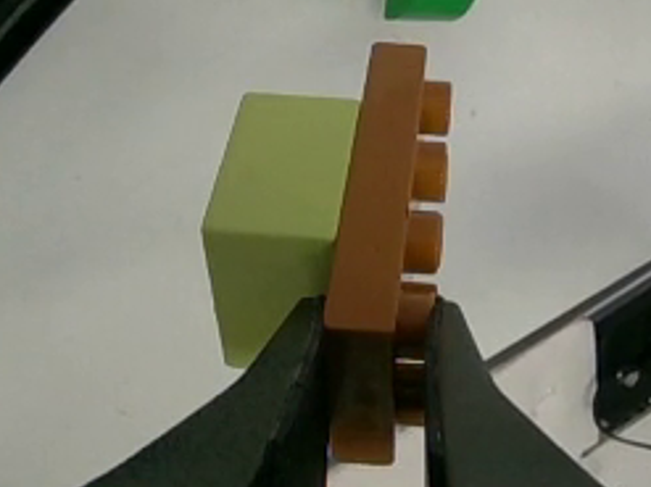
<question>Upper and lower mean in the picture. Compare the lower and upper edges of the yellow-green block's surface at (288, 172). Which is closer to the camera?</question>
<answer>the lower edge</answer>
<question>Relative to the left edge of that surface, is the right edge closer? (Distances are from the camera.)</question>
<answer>yes</answer>
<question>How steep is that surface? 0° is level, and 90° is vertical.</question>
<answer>73°</answer>
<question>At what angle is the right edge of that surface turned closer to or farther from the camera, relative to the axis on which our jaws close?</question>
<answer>closer to the camera by 1°</answer>
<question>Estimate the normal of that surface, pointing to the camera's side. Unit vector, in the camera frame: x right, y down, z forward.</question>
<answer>x=-0.08, y=-0.68, z=-0.73</answer>
